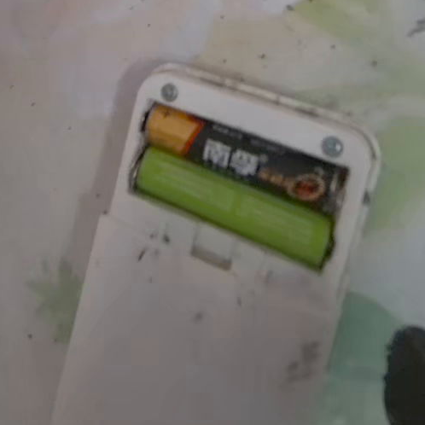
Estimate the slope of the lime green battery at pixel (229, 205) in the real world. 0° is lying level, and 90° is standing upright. 1 degree
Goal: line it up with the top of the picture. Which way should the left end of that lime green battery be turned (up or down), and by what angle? Turn it 24 degrees down
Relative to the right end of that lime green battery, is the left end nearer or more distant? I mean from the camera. More distant
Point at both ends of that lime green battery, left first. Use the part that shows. (138, 164) and (329, 250)
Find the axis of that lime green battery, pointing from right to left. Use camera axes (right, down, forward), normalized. [-0.91, -0.37, 0.17]
